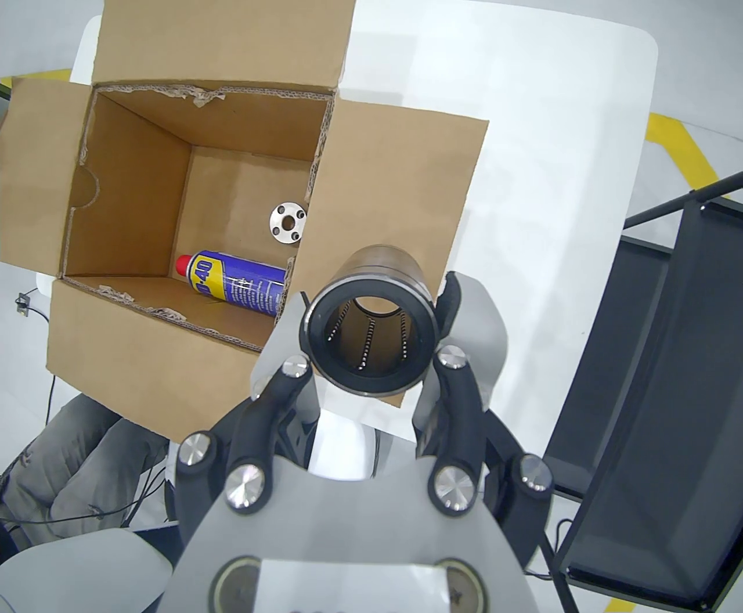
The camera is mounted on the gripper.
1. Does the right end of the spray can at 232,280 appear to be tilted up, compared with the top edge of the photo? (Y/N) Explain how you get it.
Ends: right 282,296; left 176,261
Result: N
